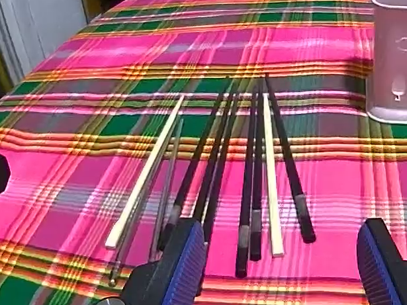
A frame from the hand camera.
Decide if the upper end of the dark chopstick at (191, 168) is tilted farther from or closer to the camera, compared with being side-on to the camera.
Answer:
farther from the camera
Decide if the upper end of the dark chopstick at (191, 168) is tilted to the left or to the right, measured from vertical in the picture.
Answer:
to the right
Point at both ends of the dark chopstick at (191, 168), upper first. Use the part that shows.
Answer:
(224, 86) and (161, 249)
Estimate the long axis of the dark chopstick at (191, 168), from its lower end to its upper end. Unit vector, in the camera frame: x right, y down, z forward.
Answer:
x=0.24, y=-0.63, z=0.74
